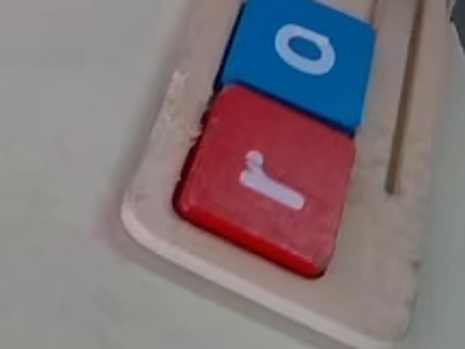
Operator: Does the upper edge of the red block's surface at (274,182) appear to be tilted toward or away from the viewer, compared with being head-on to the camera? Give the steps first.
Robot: Normal (right, down, forward): x=0.31, y=-0.37, z=-0.88
Result: away
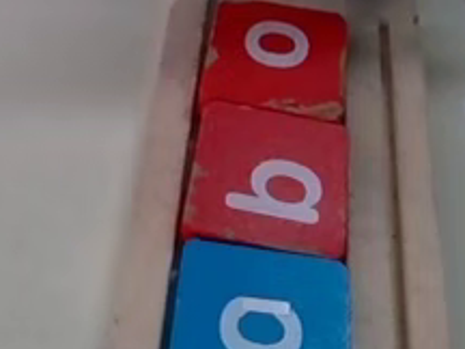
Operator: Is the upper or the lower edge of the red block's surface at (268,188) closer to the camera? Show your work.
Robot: Normal (right, down, forward): x=0.13, y=-0.53, z=-0.84
Result: lower
